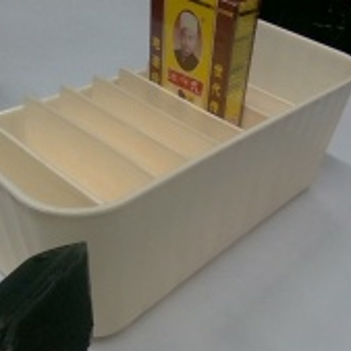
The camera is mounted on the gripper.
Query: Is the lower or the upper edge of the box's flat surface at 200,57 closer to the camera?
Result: The upper edge
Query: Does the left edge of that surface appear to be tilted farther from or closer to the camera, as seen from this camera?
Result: Farther from the camera
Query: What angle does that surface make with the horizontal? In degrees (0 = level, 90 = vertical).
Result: 90 degrees
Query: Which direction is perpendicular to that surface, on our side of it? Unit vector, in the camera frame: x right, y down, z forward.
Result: [-0.64, 0.40, -0.66]
